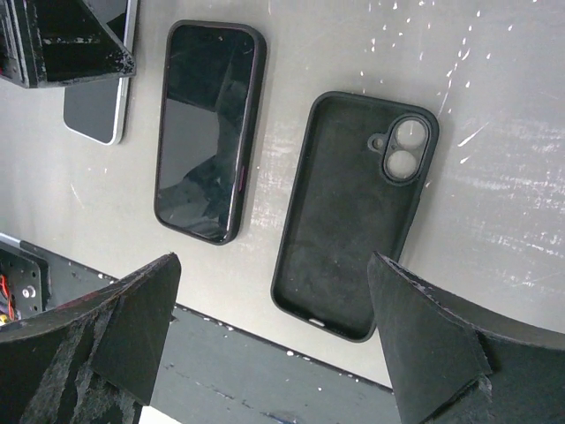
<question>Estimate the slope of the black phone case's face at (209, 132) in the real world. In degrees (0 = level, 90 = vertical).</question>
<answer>0°</answer>
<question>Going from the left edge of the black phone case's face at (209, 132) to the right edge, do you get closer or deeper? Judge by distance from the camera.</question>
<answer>closer</answer>
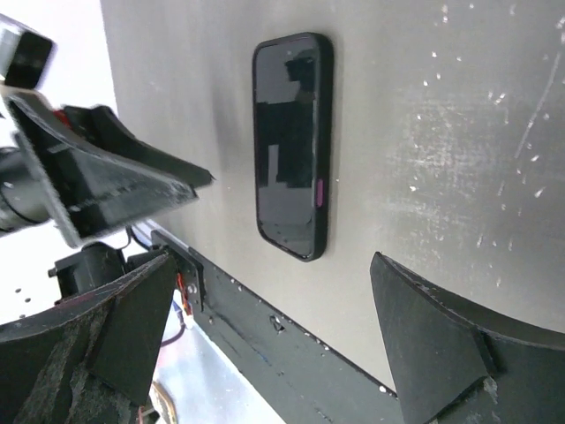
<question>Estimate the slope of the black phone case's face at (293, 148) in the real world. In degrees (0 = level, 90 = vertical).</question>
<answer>1°</answer>
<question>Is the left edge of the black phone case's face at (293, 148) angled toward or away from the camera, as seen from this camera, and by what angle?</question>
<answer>51° away from the camera</answer>
